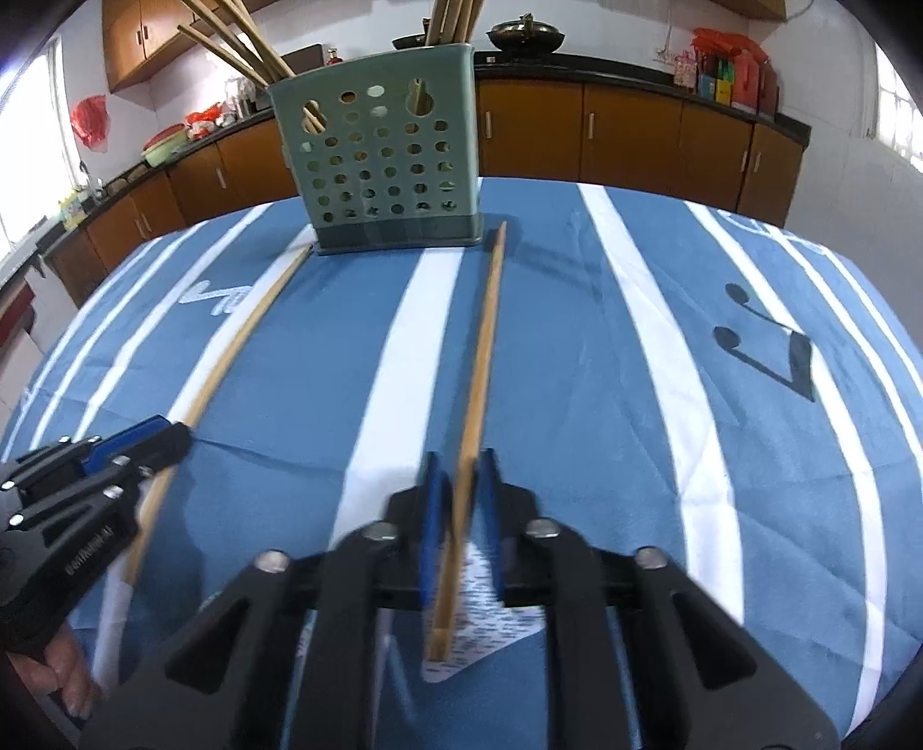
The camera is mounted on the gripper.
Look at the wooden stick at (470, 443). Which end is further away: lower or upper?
Upper

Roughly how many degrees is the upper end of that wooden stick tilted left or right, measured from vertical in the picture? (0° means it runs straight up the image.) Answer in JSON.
{"direction": "right", "degrees": 9}

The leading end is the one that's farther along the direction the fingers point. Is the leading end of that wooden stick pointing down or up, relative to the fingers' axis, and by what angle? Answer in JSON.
{"direction": "up", "degrees": 36}

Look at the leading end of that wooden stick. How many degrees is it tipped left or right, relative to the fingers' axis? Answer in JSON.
{"direction": "right", "degrees": 10}

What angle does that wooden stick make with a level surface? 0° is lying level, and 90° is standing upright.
0°

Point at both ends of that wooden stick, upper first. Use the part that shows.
(501, 221) and (434, 660)

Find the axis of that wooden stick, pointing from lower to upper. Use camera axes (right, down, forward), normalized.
[0.14, -0.76, 0.63]

